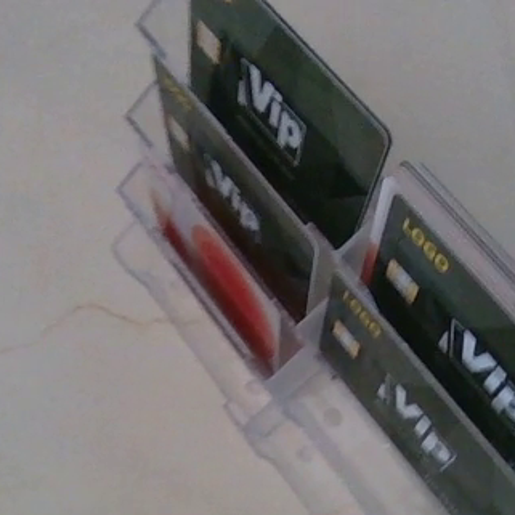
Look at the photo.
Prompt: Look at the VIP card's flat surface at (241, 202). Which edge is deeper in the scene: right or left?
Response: Left.

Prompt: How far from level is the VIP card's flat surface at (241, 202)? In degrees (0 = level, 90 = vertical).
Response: 56 degrees.

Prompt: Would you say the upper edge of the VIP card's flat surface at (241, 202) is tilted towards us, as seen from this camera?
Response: Yes.

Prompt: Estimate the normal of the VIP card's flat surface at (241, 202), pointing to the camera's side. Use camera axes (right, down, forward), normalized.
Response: (-0.82, 0.44, -0.37)

